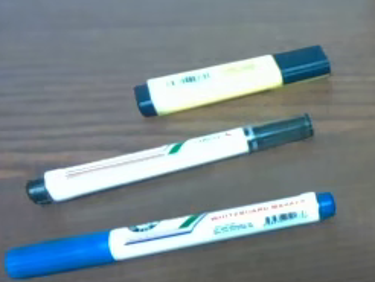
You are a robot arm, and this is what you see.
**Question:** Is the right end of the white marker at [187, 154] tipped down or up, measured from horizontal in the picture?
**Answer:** up

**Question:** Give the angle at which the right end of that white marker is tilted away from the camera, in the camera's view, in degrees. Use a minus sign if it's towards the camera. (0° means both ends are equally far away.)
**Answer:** -4

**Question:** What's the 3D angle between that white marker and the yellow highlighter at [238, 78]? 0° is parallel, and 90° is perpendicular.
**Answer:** 2°

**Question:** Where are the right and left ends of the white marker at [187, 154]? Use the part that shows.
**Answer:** [311, 123] and [27, 193]

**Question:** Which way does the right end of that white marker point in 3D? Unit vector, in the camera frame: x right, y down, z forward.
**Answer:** [0.96, -0.28, -0.06]

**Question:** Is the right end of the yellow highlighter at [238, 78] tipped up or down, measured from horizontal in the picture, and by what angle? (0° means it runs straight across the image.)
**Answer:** up by 13°

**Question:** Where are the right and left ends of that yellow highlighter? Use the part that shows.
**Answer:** [328, 58] and [136, 101]

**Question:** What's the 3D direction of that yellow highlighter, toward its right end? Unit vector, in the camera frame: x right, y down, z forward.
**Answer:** [0.95, -0.30, -0.05]

